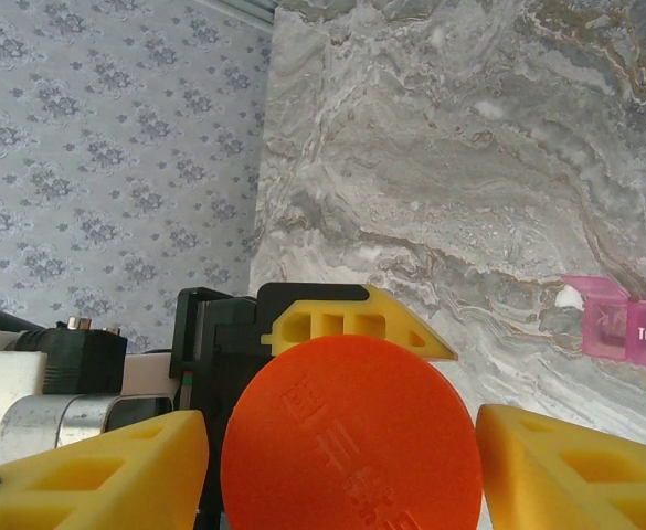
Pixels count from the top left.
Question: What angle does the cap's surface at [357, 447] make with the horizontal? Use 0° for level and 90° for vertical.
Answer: 46°

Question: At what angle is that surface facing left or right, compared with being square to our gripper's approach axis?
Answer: 8° left

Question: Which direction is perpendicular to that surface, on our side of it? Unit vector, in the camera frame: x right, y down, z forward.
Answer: x=-0.15, y=-0.20, z=-0.97

